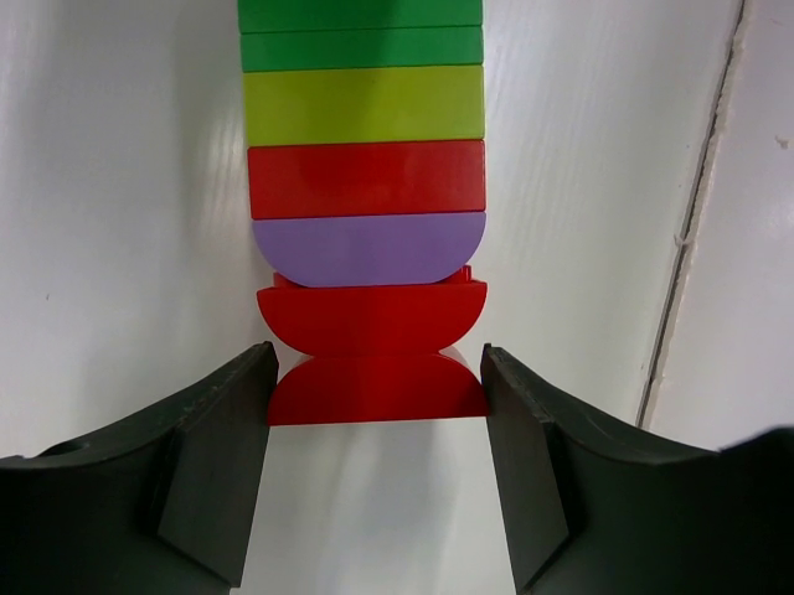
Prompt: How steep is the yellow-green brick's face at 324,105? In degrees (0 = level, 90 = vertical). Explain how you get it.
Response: Normal (right, down, forward): (-0.01, 0.09, -1.00)
Up: (0.32, 0.11, -0.94)
Result: 20 deg

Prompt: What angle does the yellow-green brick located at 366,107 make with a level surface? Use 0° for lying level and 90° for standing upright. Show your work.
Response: Ends: right 485,105; left 244,110
Axis, left to right (right, down, forward): (1.00, -0.03, 0.01)
Up: (0.32, 0.11, -0.94)
Result: 18 deg

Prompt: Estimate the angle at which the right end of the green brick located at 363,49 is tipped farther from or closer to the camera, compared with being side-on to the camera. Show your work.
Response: Ends: right 482,46; left 240,53
Axis, left to right (right, down, forward): (1.00, -0.03, 0.00)
Result: Closer by 3 deg

